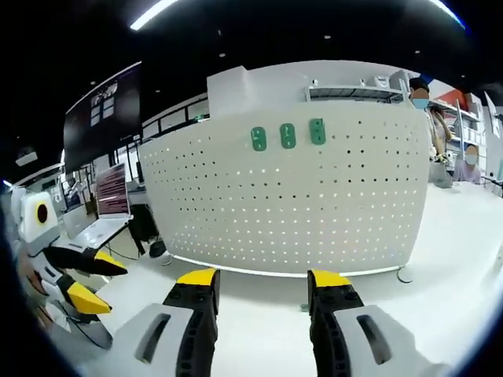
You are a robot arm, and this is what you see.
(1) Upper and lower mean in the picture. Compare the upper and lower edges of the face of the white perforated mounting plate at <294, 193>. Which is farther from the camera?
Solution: The lower edge.
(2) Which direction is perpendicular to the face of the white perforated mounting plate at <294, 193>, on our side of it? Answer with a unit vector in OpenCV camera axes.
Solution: x=-0.32, y=0.28, z=-0.91
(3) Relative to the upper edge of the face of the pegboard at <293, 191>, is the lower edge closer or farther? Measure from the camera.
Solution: Farther.
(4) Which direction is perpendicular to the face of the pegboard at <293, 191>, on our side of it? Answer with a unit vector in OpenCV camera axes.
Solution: x=-0.32, y=0.28, z=-0.91
